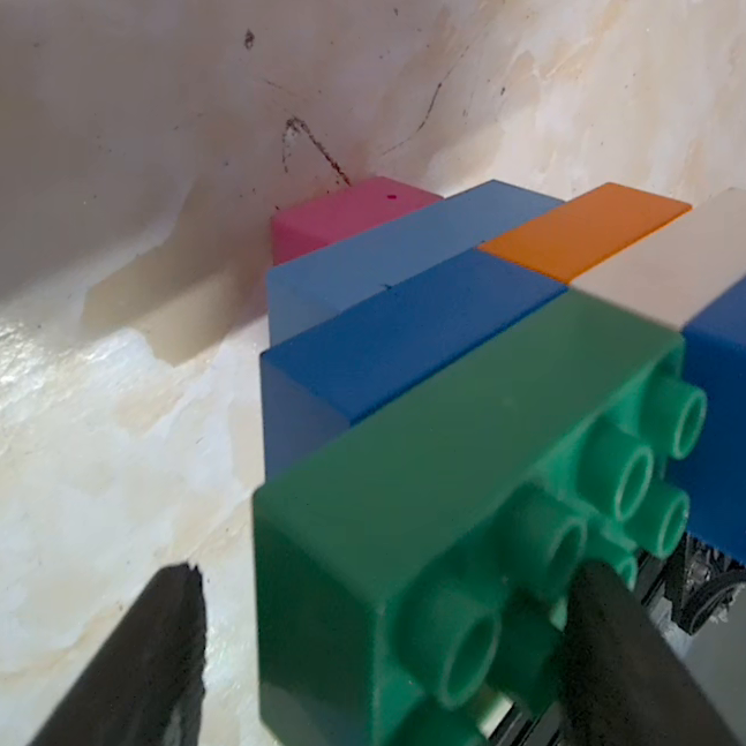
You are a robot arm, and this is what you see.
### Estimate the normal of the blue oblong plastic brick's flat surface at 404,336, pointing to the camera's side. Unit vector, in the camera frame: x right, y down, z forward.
(-0.01, -0.82, -0.57)

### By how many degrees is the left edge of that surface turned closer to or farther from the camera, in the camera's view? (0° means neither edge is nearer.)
1° closer.

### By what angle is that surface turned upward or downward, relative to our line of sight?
58° up.

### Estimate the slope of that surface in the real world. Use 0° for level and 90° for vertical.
88°.

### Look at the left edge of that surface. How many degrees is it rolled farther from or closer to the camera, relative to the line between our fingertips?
0°.

